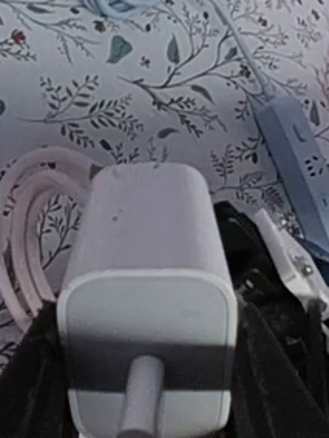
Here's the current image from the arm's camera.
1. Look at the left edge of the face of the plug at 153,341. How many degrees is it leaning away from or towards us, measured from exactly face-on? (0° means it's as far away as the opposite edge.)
1° away
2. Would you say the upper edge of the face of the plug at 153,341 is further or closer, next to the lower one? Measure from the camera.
closer
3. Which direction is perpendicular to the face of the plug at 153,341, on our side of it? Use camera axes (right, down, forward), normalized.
[0.00, 0.42, -0.91]
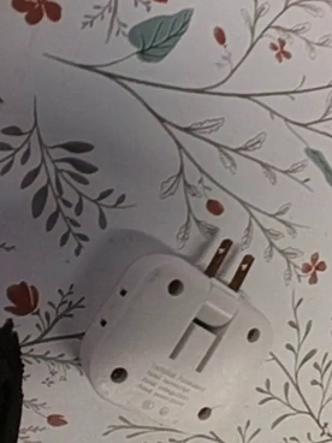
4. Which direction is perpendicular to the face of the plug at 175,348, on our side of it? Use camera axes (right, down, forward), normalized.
[0.40, 0.05, -0.92]
